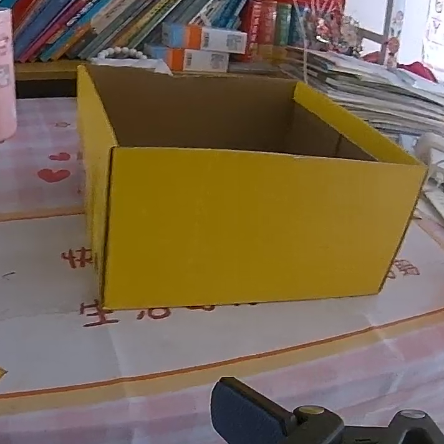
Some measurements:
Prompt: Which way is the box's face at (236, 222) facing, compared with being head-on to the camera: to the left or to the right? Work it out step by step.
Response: Normal (right, down, forward): (0.32, 0.54, -0.78)
Result: right

